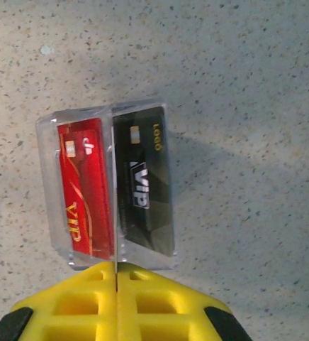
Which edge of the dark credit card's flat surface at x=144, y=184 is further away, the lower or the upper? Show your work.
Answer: Normal (right, down, forward): [-0.68, 0.15, -0.72]
Result: lower
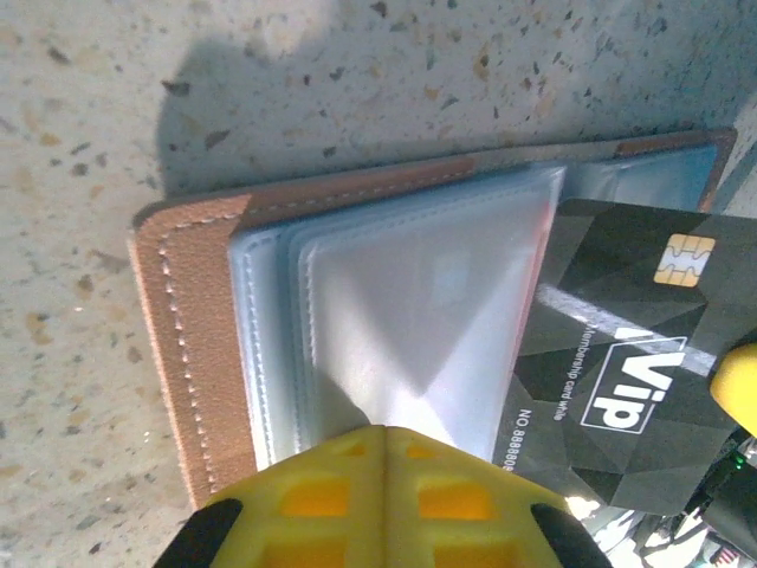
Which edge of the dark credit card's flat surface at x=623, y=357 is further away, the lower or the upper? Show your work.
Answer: Normal (right, down, forward): [-0.17, 0.43, -0.89]
Result: lower
